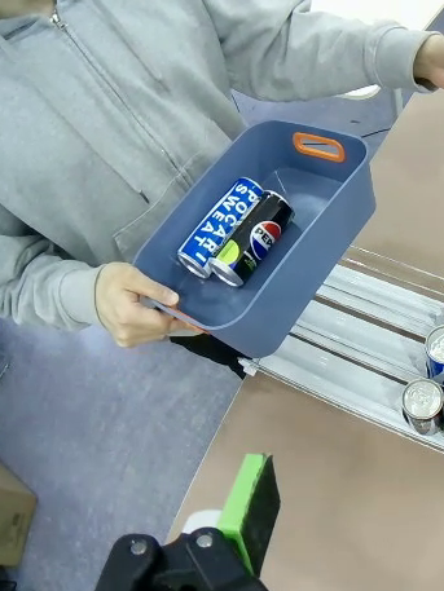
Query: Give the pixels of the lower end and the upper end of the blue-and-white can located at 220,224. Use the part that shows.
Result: 185,266 and 255,182
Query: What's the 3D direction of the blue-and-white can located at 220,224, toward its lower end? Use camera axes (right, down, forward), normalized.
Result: x=-0.58, y=0.78, z=-0.25
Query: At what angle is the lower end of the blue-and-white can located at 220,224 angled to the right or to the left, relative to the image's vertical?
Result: left by 40 degrees
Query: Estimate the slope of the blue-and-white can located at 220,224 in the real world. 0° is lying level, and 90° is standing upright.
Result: 5 degrees
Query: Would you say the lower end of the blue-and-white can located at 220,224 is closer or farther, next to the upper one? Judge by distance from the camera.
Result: closer
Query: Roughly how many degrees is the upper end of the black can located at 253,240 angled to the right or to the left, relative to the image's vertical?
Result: right by 37 degrees
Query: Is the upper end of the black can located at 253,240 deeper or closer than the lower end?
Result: deeper
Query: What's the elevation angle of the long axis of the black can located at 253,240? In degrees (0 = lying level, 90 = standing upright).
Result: 1 degree
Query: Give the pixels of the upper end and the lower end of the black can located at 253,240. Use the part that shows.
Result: 285,200 and 223,281
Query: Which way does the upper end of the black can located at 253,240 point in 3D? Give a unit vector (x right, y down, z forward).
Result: x=0.58, y=-0.80, z=0.18
